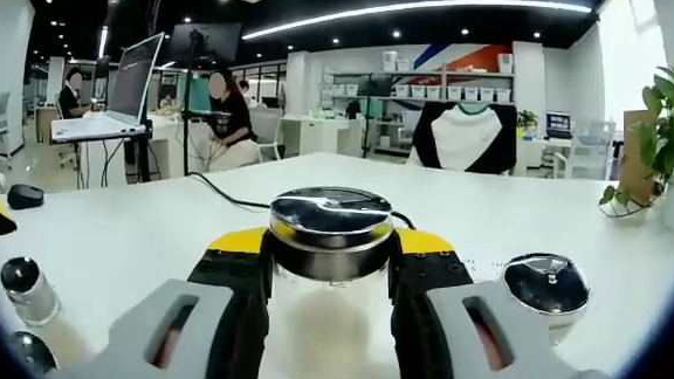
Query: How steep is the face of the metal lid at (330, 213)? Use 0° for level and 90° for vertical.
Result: 4 degrees.
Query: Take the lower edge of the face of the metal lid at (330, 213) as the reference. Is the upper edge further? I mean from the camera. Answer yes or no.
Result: Yes.
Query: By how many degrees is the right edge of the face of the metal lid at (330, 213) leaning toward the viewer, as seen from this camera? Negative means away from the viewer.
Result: -4
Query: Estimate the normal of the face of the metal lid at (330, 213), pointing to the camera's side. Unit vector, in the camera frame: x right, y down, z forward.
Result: [0.04, -0.92, -0.39]
